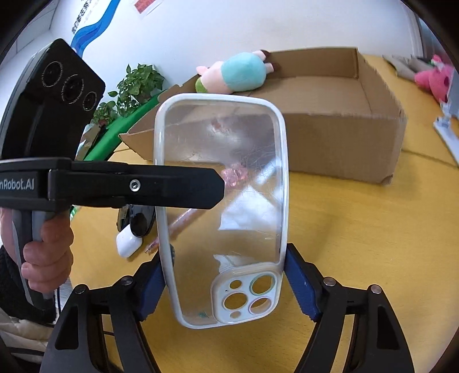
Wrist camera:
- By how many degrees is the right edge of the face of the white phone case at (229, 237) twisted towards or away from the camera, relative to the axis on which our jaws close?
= Away by 12°
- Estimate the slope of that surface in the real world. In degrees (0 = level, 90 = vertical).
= 51°
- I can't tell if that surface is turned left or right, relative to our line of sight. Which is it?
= Right
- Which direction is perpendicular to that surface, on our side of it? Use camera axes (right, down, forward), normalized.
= [0.23, -0.02, -0.97]
